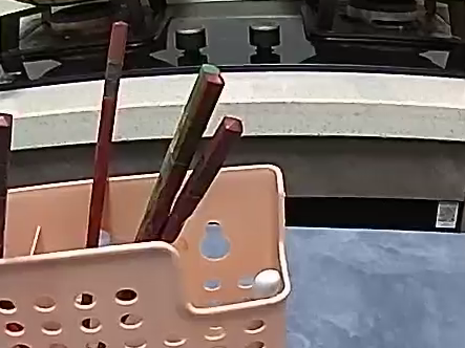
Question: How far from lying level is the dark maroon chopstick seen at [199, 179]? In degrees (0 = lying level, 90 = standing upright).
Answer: 57°

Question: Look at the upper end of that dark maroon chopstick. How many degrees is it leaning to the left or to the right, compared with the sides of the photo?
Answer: Right by 30°

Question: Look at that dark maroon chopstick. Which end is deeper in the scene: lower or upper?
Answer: Lower

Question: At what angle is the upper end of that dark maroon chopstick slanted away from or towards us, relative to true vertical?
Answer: Towards by 23°

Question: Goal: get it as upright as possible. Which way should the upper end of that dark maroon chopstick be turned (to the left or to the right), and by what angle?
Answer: Turn it left by 25°

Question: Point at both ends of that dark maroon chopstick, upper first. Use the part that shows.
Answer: [235, 118] and [163, 242]

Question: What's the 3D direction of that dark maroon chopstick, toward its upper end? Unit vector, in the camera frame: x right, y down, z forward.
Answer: x=0.39, y=-0.62, z=-0.68

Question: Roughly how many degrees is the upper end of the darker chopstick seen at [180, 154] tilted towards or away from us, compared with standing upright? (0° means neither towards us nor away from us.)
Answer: Towards by 11°

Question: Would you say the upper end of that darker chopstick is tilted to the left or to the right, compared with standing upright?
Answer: Right

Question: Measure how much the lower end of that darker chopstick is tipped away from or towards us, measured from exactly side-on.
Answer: Away by 33°

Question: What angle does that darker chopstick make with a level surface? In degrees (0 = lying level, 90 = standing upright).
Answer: 65°

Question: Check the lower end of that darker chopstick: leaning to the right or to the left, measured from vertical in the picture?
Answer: Left

